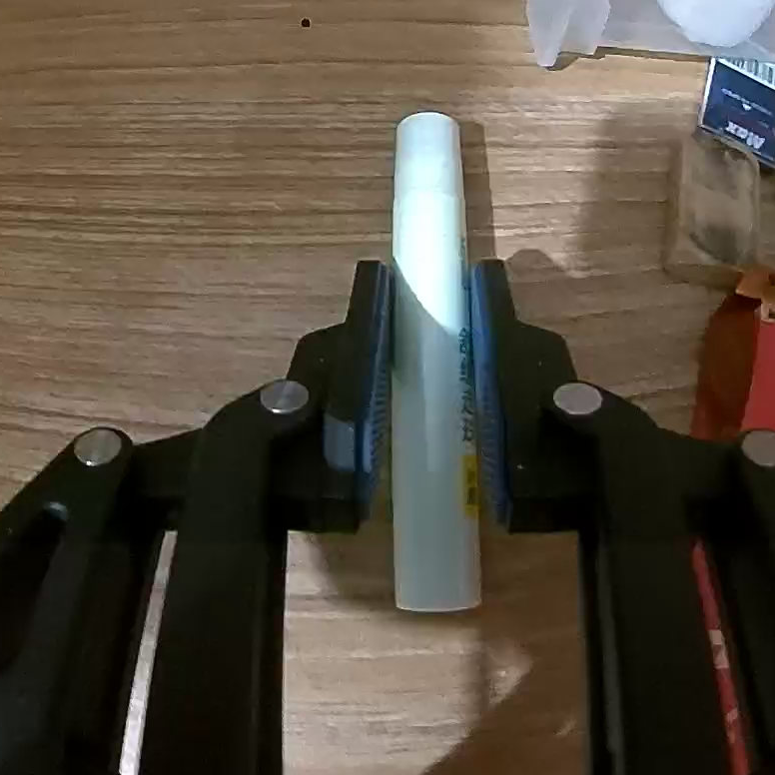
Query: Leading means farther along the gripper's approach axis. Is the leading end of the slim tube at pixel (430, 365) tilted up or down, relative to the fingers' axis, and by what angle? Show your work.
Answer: Ends: upper (425, 112); lower (436, 613)
Axis, lower to upper (right, down, forward): [0.01, -0.98, 0.21]
Fingers: [0.06, -0.64, 0.77]
Result: 38° up
